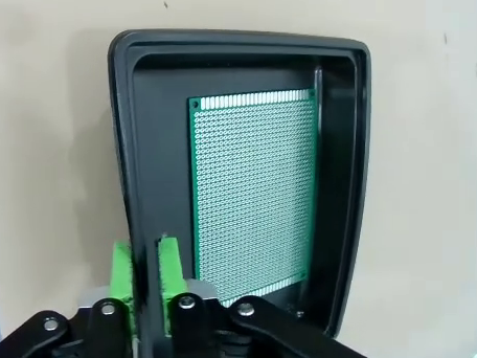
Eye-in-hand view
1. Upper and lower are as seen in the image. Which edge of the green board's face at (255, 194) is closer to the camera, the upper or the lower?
upper
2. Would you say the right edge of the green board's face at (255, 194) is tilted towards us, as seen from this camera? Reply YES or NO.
NO
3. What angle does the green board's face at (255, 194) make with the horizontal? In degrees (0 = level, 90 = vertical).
6°
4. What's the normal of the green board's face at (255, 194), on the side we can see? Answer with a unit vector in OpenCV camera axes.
[0.51, 0.22, -0.83]
